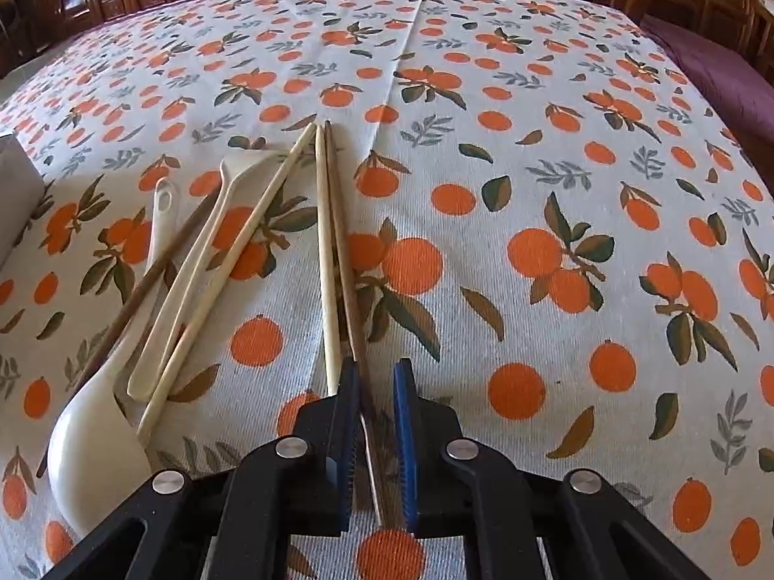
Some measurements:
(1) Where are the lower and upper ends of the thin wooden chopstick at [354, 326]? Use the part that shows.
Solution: [387, 528] and [325, 121]
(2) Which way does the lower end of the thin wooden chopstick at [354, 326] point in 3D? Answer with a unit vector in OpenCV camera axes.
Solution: x=0.17, y=0.83, z=-0.53
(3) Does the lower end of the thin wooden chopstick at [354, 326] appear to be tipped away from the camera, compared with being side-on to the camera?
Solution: Nope.
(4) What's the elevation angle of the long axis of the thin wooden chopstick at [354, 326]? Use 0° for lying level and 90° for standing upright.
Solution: 1 degree.
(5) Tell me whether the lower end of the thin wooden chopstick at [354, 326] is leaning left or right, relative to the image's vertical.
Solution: Right.
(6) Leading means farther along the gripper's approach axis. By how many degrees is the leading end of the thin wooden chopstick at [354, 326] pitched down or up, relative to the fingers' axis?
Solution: 40 degrees up.
